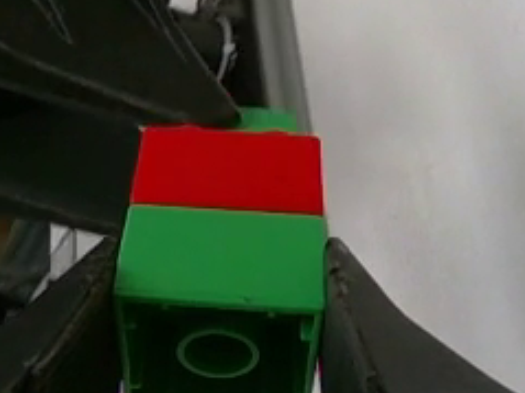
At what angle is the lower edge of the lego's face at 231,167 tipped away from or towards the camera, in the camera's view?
45 degrees towards the camera
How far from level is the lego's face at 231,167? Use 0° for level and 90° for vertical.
65 degrees
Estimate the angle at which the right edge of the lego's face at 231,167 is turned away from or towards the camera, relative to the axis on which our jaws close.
1 degree away from the camera
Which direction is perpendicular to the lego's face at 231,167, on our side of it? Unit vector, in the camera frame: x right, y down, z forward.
[0.03, -0.68, -0.73]
